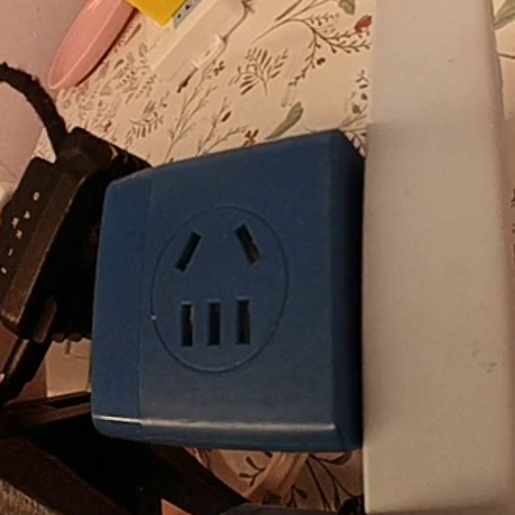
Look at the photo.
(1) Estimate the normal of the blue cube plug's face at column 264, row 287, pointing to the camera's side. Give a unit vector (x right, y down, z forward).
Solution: (-0.47, -0.23, -0.85)
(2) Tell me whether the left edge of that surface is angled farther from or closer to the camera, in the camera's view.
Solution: Farther.
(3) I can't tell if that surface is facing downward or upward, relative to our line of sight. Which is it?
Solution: Up.
